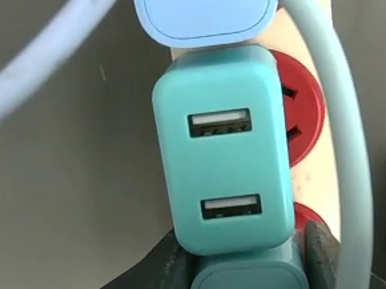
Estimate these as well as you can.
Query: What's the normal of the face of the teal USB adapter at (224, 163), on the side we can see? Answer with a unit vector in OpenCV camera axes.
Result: [-0.13, 0.22, -0.97]
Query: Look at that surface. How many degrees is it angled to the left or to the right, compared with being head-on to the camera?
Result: To the left by 4 deg.
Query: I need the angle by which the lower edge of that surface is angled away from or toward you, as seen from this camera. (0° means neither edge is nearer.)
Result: Away from me by 15 deg.
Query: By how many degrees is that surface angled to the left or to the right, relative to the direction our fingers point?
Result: To the left by 1 deg.
